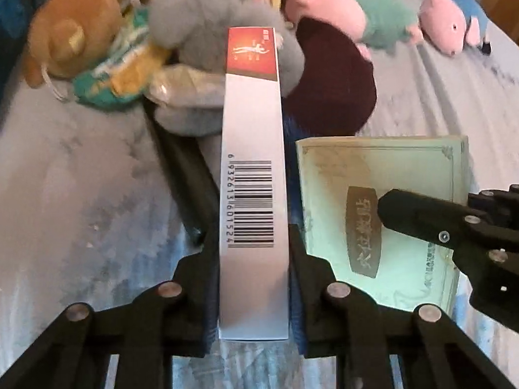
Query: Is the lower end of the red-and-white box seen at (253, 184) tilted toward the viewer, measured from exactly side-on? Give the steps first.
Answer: Ends: lower (256, 340); upper (249, 27)
Axis, upper to lower (right, down, forward): (0.03, 0.95, -0.30)
Result: Yes.
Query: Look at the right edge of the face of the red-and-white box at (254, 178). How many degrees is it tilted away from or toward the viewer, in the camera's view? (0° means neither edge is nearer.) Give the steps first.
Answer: Normal (right, down, forward): (0.04, -0.31, -0.95)
Result: 1° away from the viewer.
